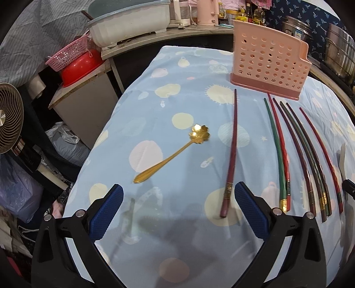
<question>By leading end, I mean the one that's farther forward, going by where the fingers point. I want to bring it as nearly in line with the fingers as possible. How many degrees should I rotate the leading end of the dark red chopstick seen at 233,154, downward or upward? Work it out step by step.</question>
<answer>Ends: upper 235,89; lower 222,217
Axis, lower to upper (right, down, forward): [0.31, -0.79, 0.54]
Fingers: [-0.01, -0.27, 0.96]
Result: Turn it 41° down</answer>
